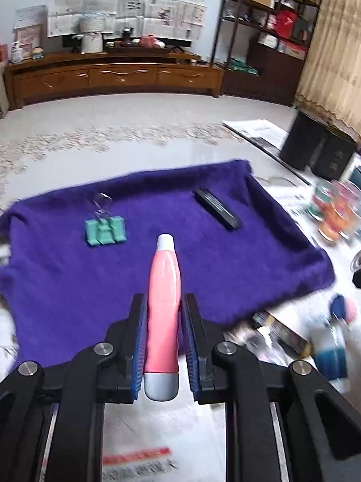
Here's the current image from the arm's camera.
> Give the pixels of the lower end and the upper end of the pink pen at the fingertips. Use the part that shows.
(x=159, y=401) and (x=166, y=233)
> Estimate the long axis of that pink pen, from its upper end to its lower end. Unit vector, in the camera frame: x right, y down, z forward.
[0.00, 0.87, -0.50]
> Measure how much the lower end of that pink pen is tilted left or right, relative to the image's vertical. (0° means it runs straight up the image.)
Left by 2 deg
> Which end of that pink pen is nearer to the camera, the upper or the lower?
The lower end
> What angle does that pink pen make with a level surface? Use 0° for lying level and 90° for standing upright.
10 deg
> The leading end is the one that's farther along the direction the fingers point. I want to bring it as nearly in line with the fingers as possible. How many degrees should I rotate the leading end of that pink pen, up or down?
Turn it down by 44 deg
